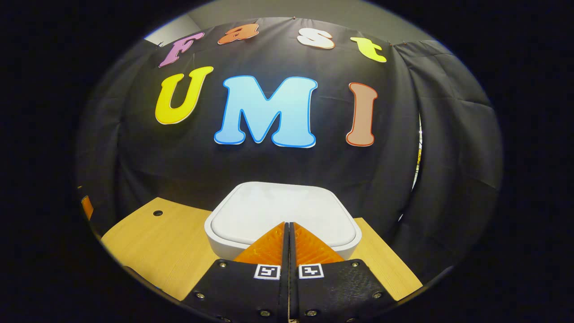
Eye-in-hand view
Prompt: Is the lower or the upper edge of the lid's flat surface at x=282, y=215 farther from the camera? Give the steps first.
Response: Normal (right, down, forward): (0.08, -0.98, -0.17)
Result: Upper.

